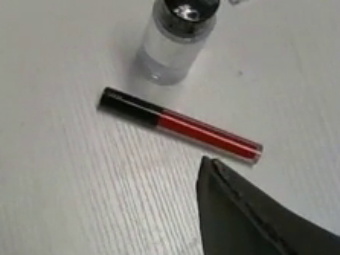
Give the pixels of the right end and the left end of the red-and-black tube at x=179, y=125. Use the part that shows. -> x=261, y=154 and x=100, y=97
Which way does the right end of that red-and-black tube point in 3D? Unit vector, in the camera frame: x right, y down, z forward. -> x=0.94, y=0.34, z=0.09
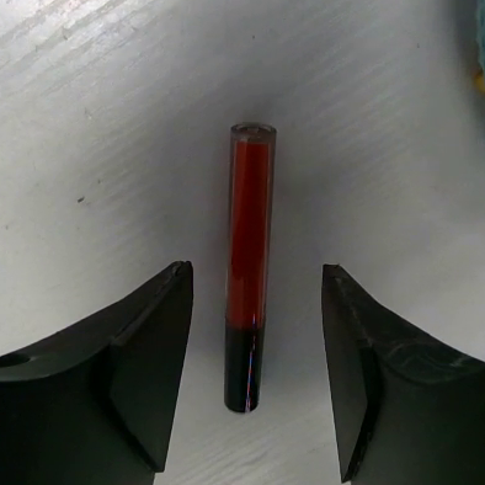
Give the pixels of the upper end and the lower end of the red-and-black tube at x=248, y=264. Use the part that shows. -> x=256, y=123 and x=241, y=411
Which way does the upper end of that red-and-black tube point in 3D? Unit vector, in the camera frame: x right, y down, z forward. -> x=0.04, y=-0.88, z=-0.48
